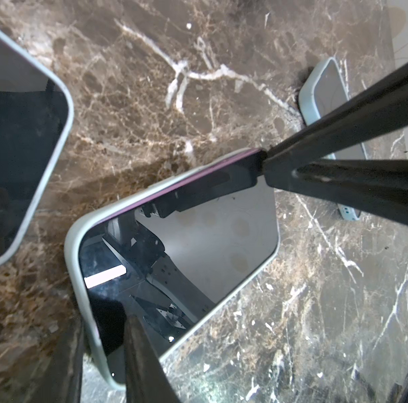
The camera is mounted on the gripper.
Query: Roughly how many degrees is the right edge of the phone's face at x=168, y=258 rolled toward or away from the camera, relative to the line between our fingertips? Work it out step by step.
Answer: Normal (right, down, forward): (0.80, -0.01, -0.60)
Line between the fingertips: (0.91, 0.00, 0.42)
Result: Away by 28 degrees.
